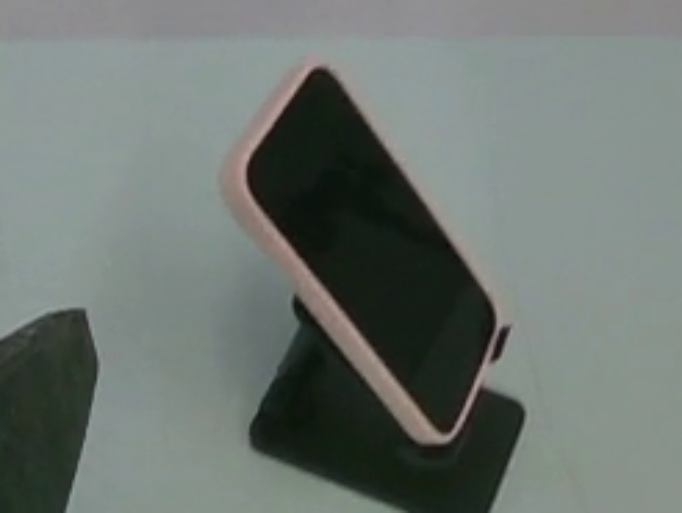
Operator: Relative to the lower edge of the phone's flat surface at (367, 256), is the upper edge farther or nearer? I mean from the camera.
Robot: farther
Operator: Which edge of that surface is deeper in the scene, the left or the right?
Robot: the right edge
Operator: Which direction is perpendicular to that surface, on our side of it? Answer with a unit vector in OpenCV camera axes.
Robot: x=0.74, y=-0.10, z=-0.67
